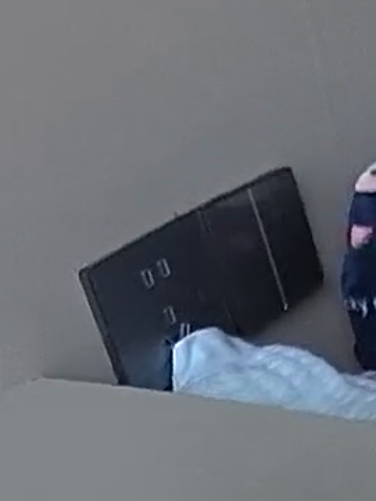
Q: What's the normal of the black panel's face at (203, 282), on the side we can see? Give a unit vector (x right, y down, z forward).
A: (0.65, -0.04, -0.76)
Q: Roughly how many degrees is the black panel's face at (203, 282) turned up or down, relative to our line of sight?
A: 1° up
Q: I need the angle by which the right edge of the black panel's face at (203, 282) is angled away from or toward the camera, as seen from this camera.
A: 42° away from the camera
